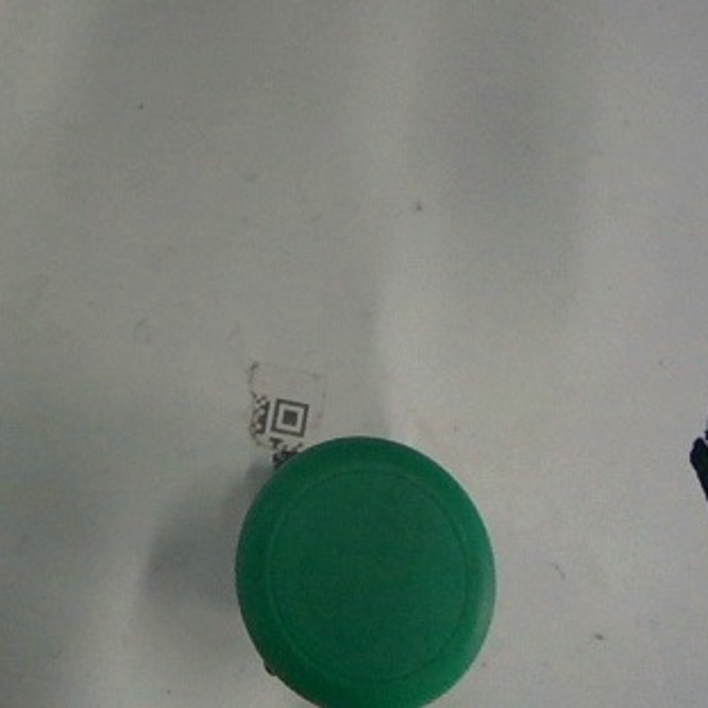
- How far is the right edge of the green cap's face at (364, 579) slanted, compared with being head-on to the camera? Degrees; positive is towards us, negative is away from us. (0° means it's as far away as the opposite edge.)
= -6
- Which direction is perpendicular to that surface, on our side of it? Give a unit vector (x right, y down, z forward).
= x=0.09, y=-0.22, z=-0.97
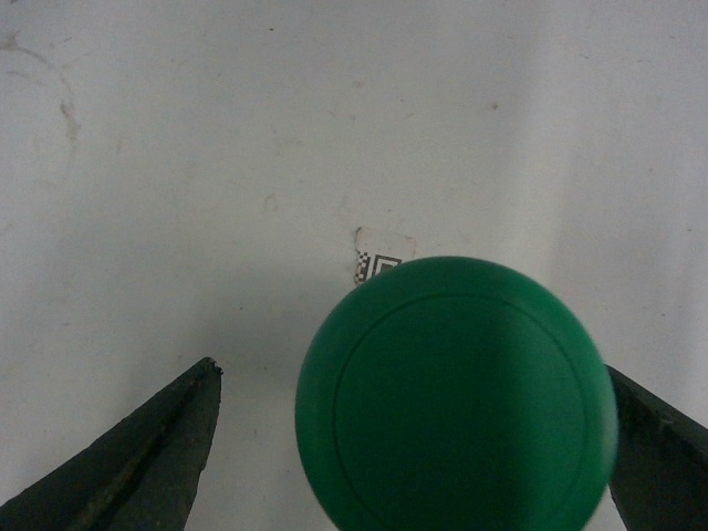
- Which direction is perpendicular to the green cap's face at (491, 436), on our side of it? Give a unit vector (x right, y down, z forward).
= x=0.00, y=-0.10, z=-0.99
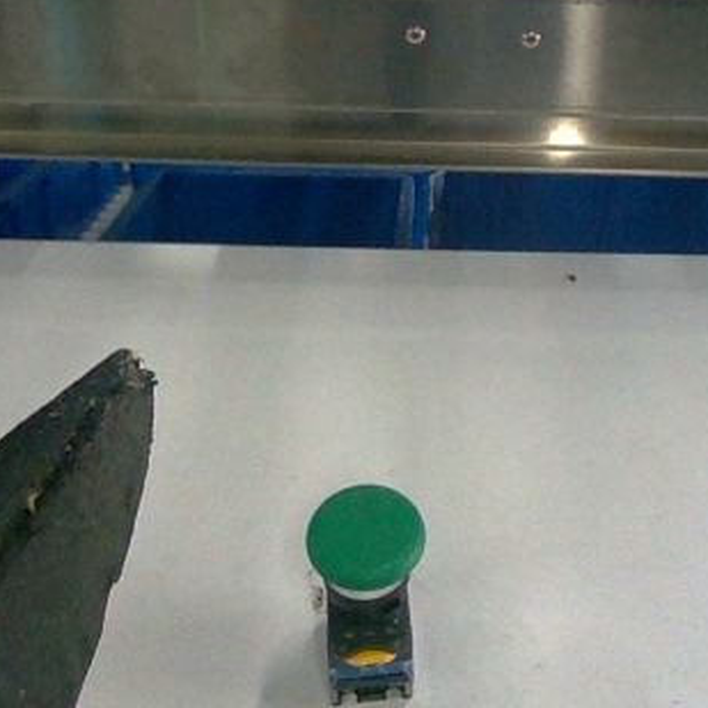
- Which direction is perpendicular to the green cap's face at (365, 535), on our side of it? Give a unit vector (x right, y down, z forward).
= x=-0.06, y=-0.76, z=-0.65
